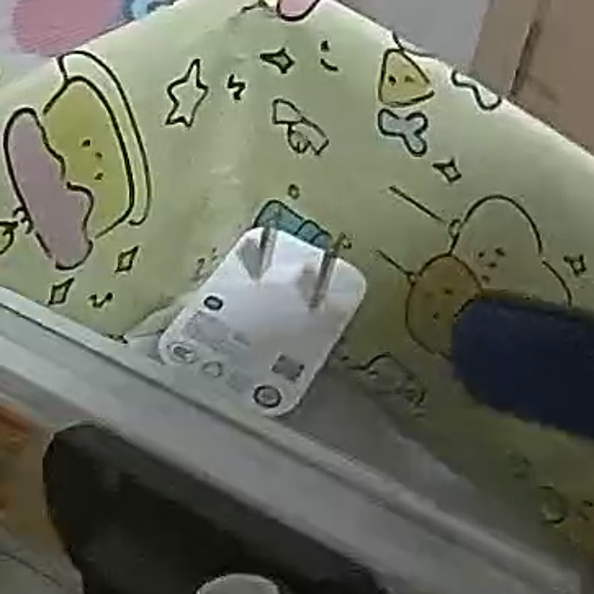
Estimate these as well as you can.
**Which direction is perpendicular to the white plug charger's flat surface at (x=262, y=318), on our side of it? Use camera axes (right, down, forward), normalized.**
x=0.22, y=-0.65, z=-0.73

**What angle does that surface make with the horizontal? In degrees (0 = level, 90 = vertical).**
3°.

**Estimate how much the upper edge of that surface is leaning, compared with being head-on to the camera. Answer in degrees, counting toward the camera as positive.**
-40

